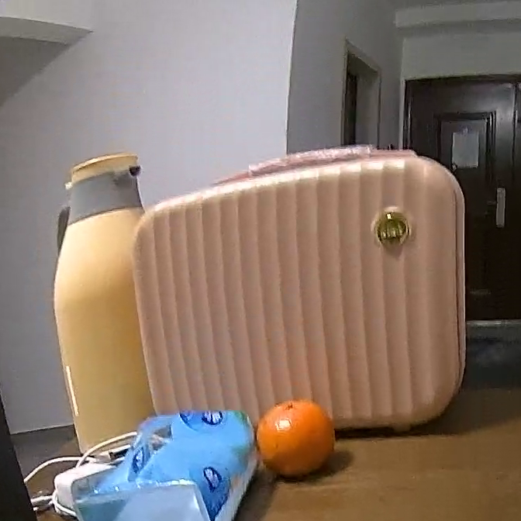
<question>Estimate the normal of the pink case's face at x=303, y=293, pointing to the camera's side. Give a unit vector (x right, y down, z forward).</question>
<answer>(-0.40, 0.08, -0.91)</answer>
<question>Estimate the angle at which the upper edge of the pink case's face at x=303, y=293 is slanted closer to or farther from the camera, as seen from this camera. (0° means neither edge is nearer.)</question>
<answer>Closer by 8 degrees</answer>
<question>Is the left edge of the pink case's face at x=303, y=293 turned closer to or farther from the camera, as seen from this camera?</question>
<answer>Farther</answer>
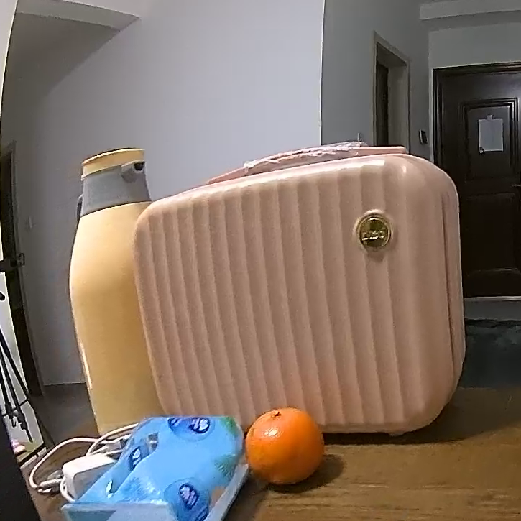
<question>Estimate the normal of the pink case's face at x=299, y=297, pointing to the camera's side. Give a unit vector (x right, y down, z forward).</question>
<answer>(-0.48, 0.13, -0.87)</answer>
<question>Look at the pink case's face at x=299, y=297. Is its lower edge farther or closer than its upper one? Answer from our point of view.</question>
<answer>Farther</answer>
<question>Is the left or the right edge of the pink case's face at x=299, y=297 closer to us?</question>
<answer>Right</answer>
